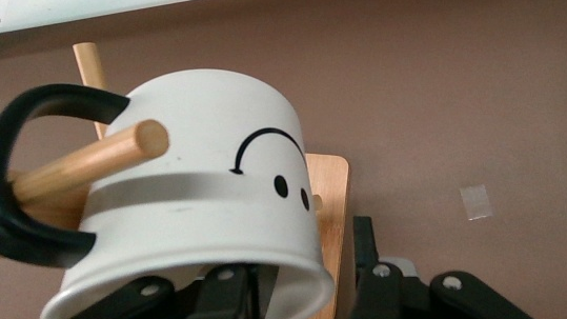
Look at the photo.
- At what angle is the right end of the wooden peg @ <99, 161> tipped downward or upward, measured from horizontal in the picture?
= Up by 24°
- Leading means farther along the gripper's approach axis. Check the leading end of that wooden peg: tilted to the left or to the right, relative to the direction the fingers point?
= Left
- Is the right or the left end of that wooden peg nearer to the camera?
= Right
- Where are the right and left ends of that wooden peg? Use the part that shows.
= <167, 130> and <17, 198>
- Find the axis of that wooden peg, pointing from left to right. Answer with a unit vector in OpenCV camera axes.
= (0.77, -0.25, -0.59)
